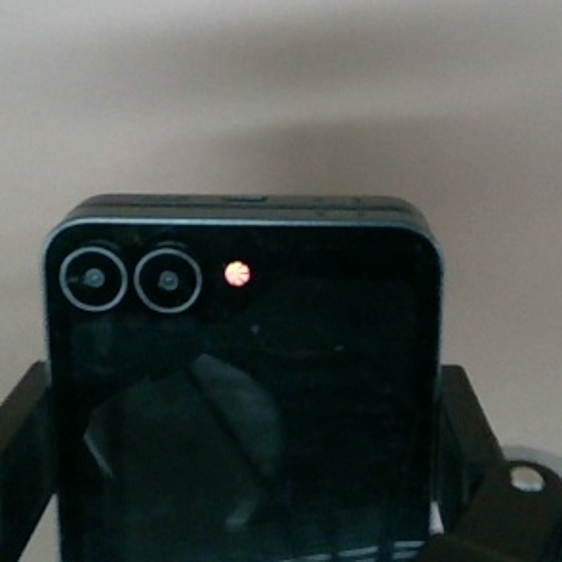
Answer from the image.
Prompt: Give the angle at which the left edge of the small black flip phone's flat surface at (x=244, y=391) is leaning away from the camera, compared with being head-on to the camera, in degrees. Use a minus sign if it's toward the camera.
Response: 4

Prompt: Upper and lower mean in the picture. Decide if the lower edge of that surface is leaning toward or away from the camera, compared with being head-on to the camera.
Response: away

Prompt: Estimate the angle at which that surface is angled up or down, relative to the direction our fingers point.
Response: 3° down

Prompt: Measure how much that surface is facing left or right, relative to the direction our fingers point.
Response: 0°

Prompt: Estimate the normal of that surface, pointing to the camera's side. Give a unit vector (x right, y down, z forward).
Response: x=-0.02, y=0.36, z=-0.93

